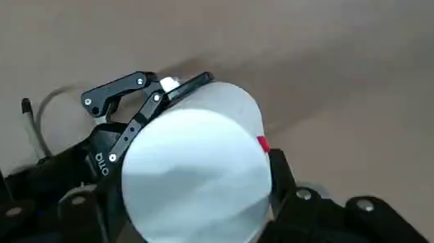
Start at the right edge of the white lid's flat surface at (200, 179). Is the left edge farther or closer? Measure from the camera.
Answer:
farther
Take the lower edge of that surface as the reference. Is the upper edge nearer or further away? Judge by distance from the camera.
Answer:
nearer
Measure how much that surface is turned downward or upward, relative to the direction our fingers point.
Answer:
3 deg upward
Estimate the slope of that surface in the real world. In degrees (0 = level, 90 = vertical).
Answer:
5 deg
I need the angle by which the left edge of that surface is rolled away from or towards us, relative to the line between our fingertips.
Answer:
4 deg away from us
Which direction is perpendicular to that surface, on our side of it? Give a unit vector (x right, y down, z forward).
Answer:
(-0.09, 0.28, -0.96)
